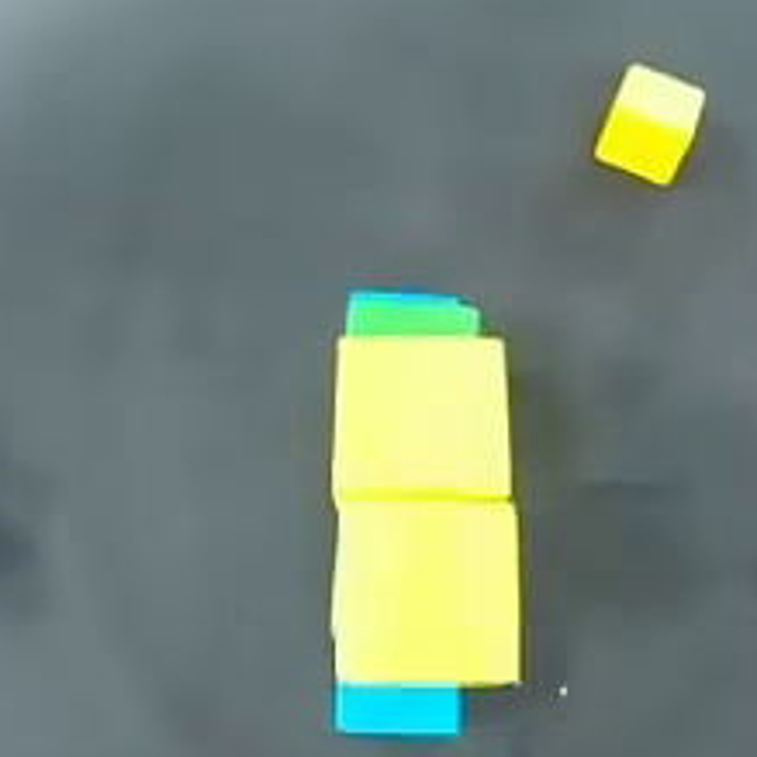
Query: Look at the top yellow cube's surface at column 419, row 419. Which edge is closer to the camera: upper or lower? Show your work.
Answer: Normal (right, down, forward): x=-0.03, y=-0.44, z=-0.90
Result: The lower edge.
